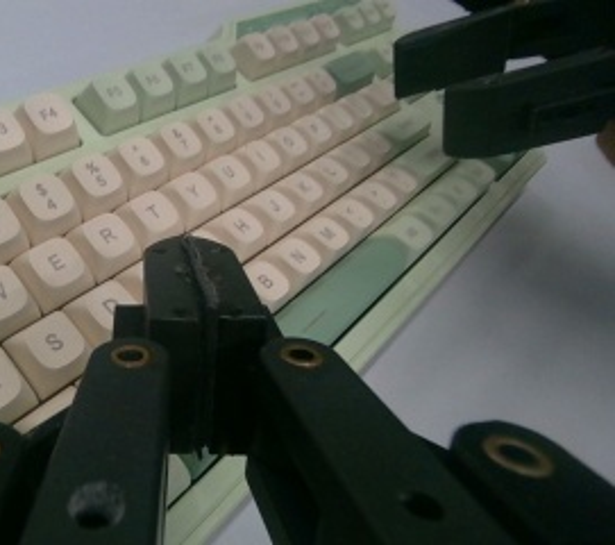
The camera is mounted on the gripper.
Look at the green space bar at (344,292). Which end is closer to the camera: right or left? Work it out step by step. Ends: left (288,339); right (403,242)
Axis, right to left (right, down, forward): x=-0.52, y=0.41, z=-0.75
Result: the left end
